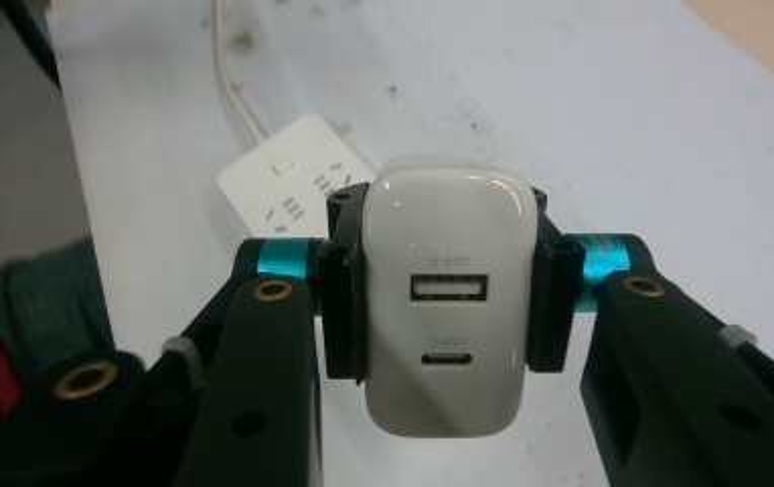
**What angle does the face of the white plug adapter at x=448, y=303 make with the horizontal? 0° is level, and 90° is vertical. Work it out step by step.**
Normal (right, down, forward): [-0.05, 0.22, -0.97]
Up: [-0.14, -0.41, -0.90]
Result: 37°.

